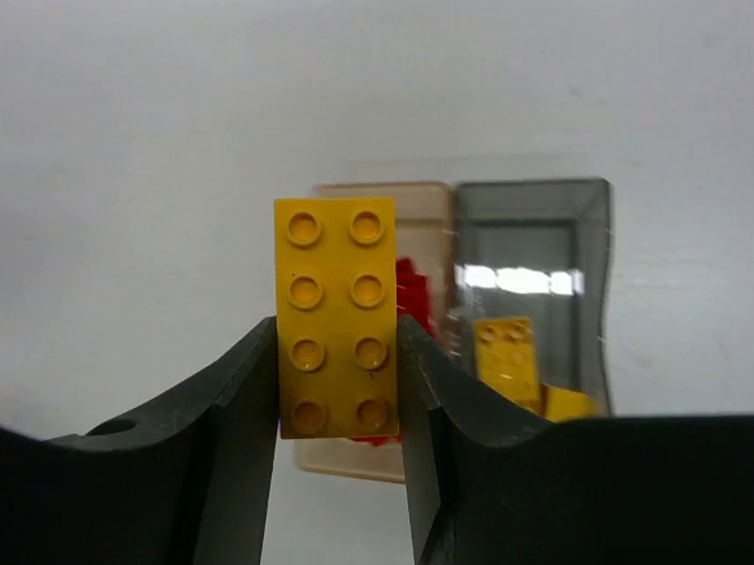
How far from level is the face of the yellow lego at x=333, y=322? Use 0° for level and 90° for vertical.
23°

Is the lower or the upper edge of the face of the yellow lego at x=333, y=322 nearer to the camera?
Upper

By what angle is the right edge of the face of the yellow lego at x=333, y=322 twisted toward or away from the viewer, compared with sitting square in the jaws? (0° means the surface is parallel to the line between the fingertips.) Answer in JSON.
{"direction": "away", "degrees": 5}

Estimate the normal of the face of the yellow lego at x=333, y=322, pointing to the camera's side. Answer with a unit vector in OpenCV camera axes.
x=0.11, y=0.10, z=-0.99

